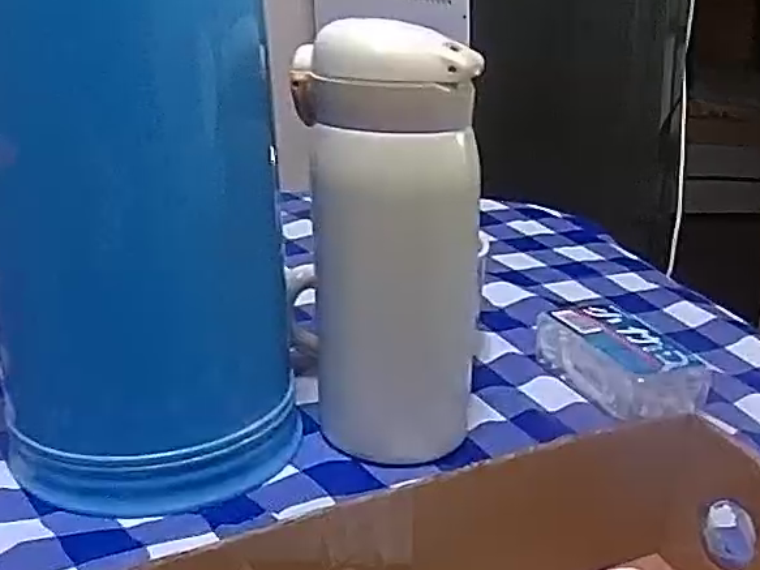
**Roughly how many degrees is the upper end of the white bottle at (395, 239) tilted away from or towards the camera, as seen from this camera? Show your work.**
Ends: upper (390, 19); lower (391, 464)
Axis, lower to upper (right, down, forward): [0.02, -0.93, -0.37]
Result: towards the camera by 20 deg

